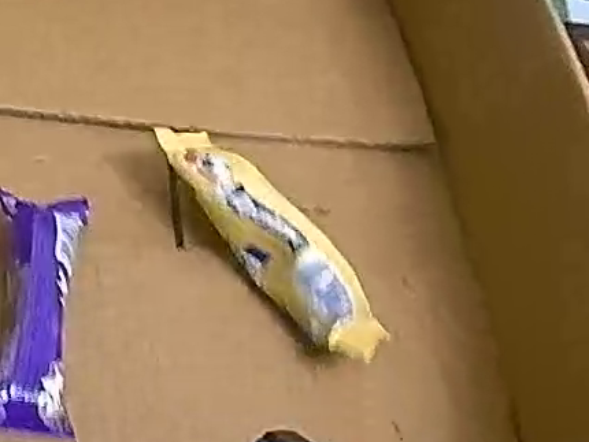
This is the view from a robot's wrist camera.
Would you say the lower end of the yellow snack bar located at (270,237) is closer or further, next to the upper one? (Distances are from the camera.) Closer
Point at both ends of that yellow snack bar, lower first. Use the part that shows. (371,356) and (166,120)
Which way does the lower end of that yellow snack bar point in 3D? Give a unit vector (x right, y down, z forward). x=0.65, y=0.72, z=-0.22
